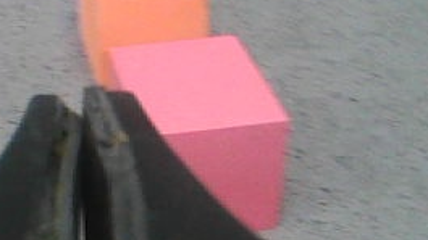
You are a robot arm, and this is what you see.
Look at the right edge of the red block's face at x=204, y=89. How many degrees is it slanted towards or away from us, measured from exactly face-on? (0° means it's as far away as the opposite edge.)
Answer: 7° away
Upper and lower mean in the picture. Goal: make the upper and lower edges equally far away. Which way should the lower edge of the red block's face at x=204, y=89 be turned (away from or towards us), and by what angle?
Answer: turn it 52° away from us
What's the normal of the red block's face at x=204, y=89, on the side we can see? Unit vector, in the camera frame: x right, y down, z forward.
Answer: (0.09, -0.76, -0.65)
